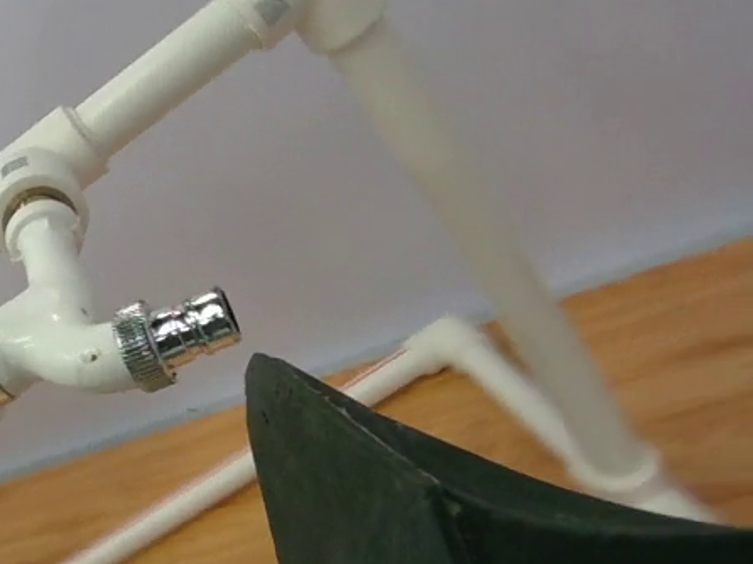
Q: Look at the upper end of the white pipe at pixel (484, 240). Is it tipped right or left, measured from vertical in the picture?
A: Left
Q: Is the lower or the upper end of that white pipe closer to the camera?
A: Upper
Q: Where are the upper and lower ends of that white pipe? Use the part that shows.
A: (355, 37) and (632, 474)
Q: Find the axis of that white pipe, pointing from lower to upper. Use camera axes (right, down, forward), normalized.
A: x=-0.44, y=-0.65, z=-0.61
